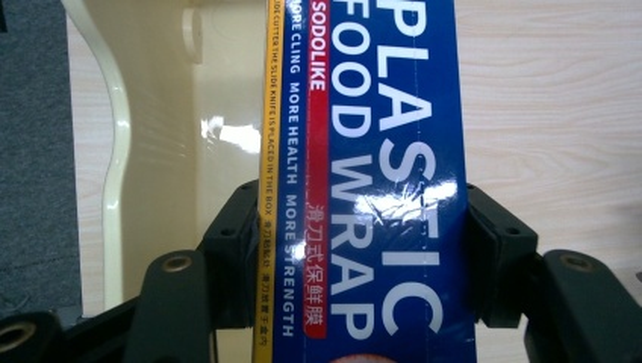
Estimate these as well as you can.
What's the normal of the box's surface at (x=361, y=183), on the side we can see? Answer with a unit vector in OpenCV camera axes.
[0.06, -0.19, -0.98]
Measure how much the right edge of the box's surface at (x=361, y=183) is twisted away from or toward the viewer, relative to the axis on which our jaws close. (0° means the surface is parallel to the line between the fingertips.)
4 degrees away from the viewer
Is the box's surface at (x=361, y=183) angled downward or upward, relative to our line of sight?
upward
